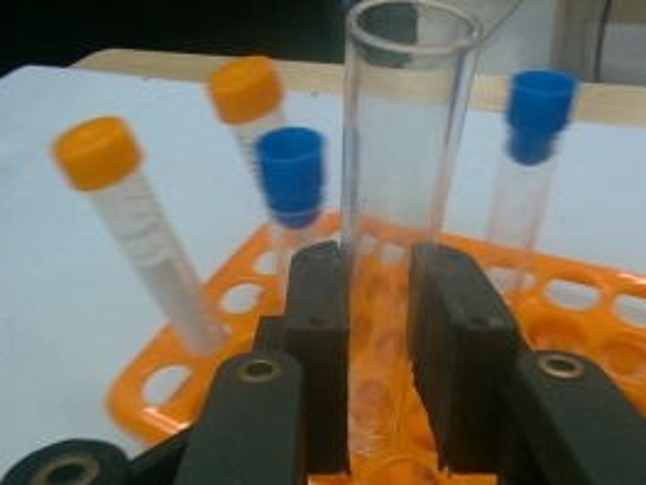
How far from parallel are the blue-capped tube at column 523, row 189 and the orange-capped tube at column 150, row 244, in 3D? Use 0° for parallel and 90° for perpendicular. 6 degrees
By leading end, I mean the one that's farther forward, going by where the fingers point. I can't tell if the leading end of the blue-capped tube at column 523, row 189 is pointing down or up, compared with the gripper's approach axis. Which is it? down
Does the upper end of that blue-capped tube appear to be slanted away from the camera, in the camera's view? no
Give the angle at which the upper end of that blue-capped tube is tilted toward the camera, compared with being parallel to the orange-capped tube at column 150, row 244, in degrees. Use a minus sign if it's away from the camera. 2
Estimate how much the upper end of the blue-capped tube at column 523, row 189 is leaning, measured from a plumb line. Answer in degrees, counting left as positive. -3
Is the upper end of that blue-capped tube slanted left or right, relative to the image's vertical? right
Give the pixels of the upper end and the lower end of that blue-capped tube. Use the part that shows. column 544, row 71 and column 504, row 296
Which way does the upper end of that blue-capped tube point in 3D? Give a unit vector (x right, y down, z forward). x=-0.13, y=-0.73, z=-0.67
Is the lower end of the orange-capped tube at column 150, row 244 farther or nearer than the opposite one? farther
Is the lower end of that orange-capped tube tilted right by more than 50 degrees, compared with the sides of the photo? no
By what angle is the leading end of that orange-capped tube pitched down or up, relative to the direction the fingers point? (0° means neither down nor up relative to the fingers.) 62 degrees down
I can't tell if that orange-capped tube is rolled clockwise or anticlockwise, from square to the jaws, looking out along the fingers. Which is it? anticlockwise
